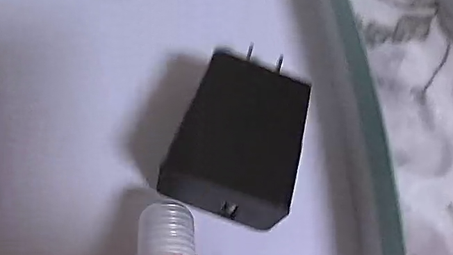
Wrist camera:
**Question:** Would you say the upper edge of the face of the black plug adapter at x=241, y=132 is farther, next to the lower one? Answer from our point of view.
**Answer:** Yes

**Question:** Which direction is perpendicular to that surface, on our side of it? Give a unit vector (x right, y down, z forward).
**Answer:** [0.17, -0.48, -0.86]

